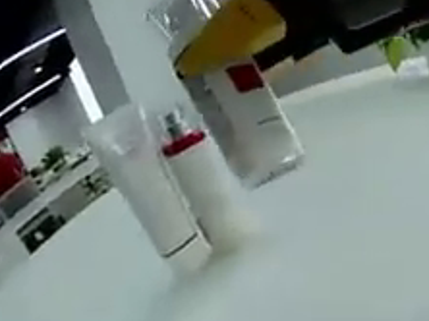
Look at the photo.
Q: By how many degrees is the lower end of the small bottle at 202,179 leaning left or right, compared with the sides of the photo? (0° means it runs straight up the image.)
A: 27° right
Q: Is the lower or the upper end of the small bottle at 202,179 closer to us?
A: the upper end
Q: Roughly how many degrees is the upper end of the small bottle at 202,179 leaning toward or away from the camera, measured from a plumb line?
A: 2° away from the camera
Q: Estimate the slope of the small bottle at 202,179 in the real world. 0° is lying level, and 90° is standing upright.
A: 87°
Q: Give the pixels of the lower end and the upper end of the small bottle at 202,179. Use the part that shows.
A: 237,248 and 168,111
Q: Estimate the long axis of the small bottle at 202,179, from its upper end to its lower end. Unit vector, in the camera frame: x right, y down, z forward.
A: (0.43, 0.89, 0.16)
